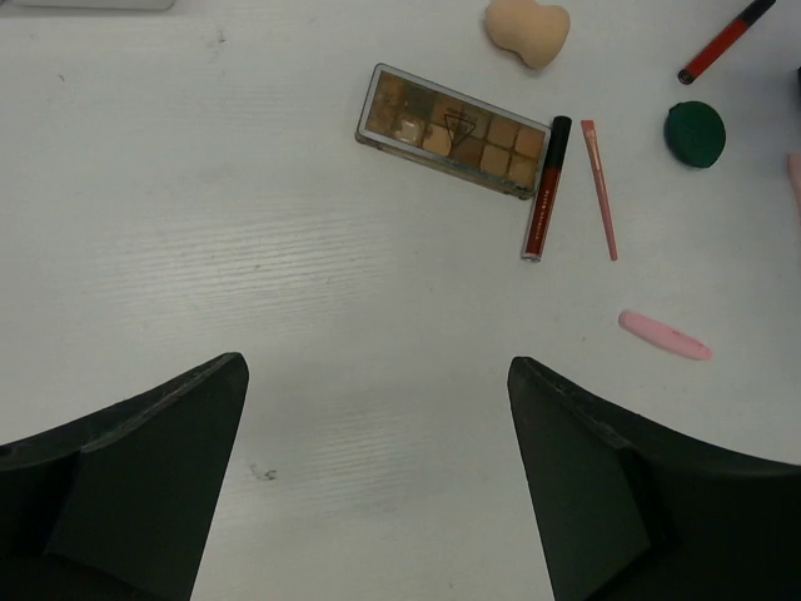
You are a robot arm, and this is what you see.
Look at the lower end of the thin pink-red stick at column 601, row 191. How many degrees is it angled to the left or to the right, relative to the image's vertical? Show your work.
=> Ends: lower column 615, row 261; upper column 587, row 119
Result: 11 deg right
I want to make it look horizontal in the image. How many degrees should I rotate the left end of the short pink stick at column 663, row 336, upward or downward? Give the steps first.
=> Ends: left column 619, row 316; right column 711, row 358
Result: turn it 25 deg down
